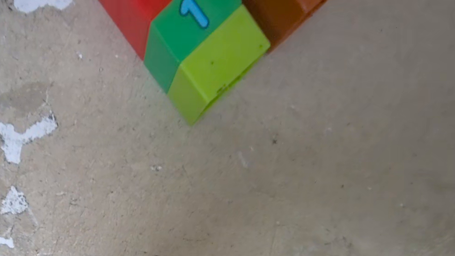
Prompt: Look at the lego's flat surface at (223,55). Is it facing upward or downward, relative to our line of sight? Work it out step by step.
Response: Normal (right, down, forward): (0.31, -0.21, -0.93)
Result: up

